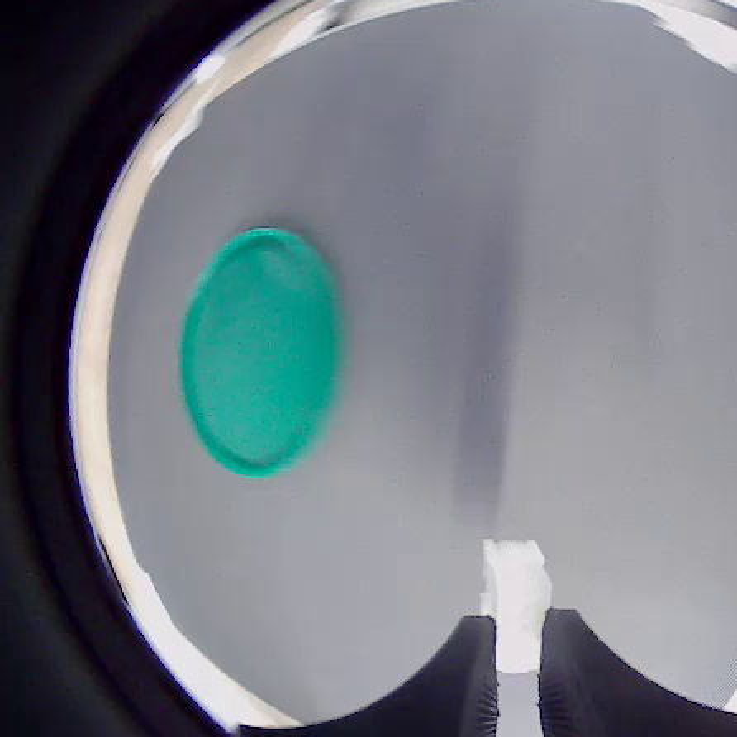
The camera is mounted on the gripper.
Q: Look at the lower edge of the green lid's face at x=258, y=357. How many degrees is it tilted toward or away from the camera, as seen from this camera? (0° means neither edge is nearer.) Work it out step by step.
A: Normal (right, down, forward): x=-0.38, y=-0.03, z=-0.92
Result: 4° toward the camera
